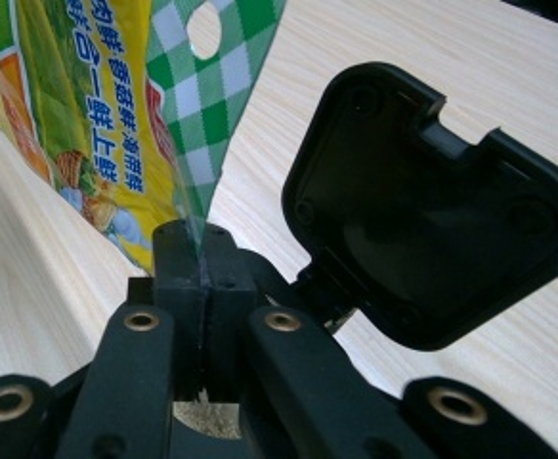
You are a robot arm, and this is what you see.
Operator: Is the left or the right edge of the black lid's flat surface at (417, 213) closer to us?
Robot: Right.
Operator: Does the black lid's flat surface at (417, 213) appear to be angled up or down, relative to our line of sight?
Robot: Down.
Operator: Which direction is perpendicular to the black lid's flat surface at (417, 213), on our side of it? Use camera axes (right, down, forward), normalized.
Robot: x=-0.75, y=0.36, z=-0.56
